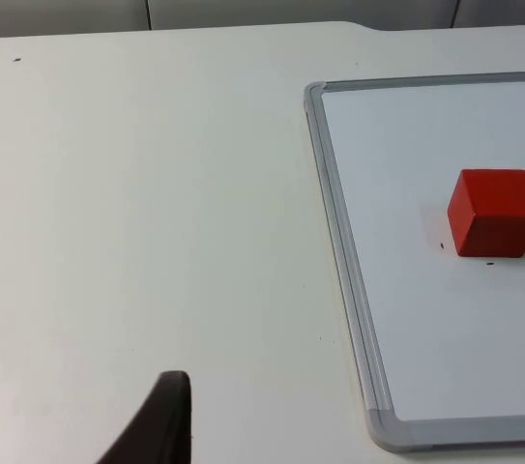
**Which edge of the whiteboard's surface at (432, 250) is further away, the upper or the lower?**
The upper edge

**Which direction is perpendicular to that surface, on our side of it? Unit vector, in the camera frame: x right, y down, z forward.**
(0.00, -0.66, -0.75)

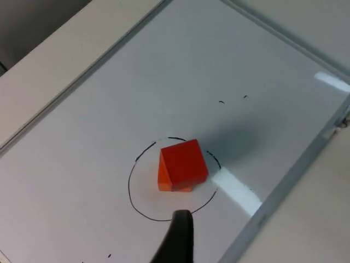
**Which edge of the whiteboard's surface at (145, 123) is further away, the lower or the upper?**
The upper edge

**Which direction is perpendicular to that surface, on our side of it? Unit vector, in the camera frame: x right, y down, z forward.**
(-0.03, -0.38, -0.92)

